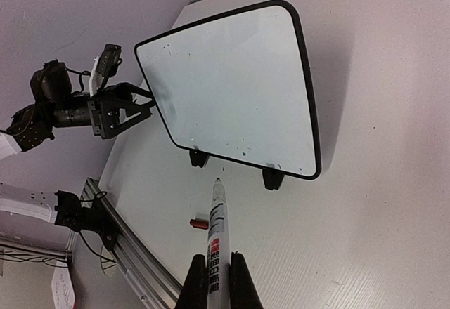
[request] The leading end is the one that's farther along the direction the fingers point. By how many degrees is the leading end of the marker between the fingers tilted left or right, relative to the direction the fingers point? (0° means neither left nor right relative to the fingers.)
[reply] 0 deg
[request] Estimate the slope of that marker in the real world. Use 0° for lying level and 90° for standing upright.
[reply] 34 deg
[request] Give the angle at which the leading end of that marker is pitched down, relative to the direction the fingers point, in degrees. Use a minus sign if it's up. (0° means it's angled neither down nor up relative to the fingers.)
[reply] 8
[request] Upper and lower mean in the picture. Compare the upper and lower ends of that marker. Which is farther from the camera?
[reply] upper
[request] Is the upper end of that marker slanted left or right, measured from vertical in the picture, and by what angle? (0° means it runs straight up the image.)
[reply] 0 deg
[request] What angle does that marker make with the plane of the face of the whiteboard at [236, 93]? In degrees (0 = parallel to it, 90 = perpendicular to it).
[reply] 44 deg
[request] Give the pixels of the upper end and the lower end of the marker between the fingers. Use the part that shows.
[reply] [219, 178] and [218, 308]
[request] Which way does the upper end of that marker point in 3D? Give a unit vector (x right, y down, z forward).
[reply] x=-0.02, y=-0.36, z=0.93
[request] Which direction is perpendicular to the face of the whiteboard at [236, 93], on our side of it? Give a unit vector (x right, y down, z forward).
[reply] x=-0.62, y=0.57, z=-0.54
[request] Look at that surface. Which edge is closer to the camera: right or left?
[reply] right
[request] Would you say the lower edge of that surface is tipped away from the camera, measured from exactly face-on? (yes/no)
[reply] yes
